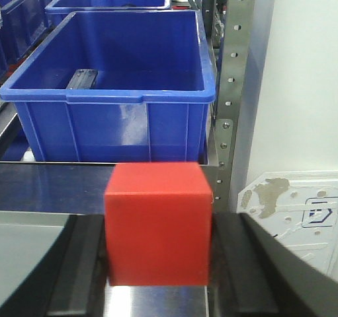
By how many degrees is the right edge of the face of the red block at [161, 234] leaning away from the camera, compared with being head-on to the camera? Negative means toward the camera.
5

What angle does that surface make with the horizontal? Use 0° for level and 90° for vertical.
86°.

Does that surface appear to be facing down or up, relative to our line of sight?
Down.

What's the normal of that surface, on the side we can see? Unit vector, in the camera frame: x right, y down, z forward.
x=0.10, y=0.45, z=-0.89

